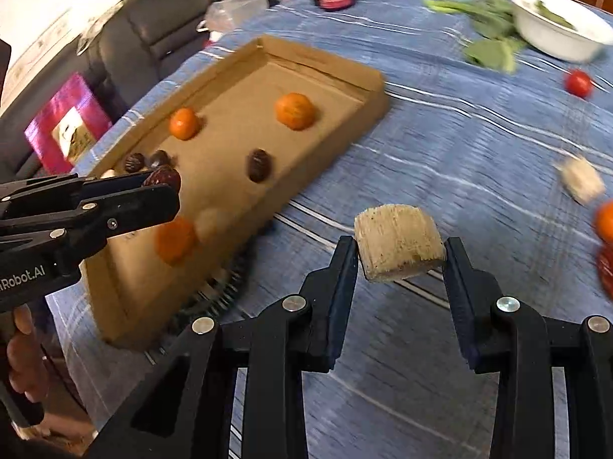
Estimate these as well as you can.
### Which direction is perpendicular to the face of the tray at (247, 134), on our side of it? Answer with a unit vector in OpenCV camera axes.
[-0.29, -0.47, -0.84]

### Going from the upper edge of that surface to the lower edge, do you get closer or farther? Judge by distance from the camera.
Closer.

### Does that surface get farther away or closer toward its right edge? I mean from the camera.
Closer.

